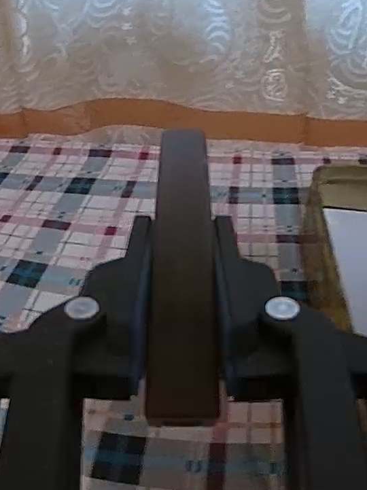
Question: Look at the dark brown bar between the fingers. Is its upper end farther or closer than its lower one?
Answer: Farther

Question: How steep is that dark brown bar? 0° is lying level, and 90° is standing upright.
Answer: 12 degrees

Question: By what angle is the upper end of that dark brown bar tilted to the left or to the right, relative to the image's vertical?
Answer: 0 degrees

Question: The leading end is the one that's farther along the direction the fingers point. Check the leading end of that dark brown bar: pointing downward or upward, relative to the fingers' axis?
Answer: Up

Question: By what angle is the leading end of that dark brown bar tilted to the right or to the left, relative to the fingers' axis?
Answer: 1 degree right

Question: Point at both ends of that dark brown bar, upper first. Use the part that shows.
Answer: (183,130) and (181,425)

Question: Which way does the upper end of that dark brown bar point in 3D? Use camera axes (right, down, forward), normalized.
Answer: x=0.00, y=-0.80, z=0.60

